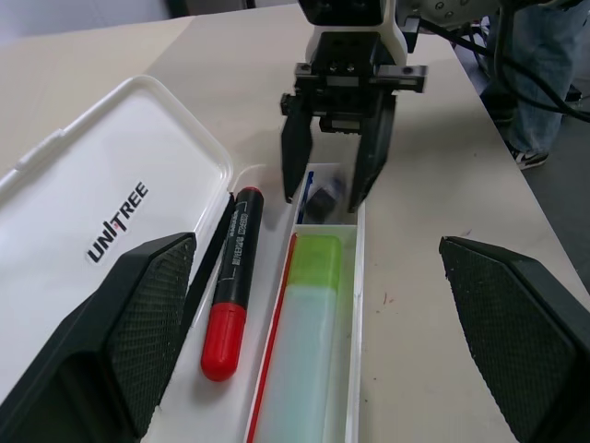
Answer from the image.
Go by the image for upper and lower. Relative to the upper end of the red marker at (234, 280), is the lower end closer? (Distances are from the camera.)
Yes
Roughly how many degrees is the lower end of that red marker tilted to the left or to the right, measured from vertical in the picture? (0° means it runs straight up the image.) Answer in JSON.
{"direction": "left", "degrees": 10}
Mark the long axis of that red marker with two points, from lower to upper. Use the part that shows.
(217, 381) and (250, 186)
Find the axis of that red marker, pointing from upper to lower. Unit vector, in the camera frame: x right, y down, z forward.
x=-0.02, y=0.69, z=-0.72
